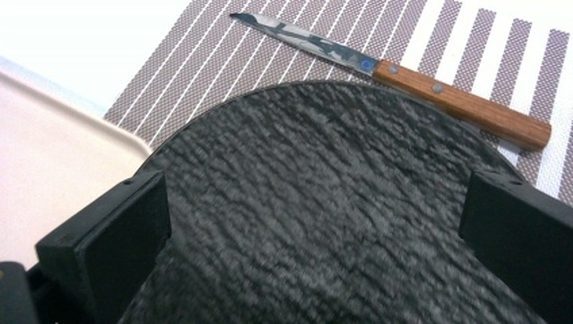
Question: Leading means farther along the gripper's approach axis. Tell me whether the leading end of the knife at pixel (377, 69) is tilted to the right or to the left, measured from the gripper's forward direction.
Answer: Left.

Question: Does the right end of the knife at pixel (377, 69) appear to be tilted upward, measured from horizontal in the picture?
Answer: No.

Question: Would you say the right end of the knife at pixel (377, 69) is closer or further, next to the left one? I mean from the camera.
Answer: Closer.

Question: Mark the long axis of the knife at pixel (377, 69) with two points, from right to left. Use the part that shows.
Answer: (549, 140) and (231, 10)

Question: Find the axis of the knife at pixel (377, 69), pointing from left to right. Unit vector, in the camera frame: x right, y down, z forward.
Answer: [0.83, 0.47, -0.30]

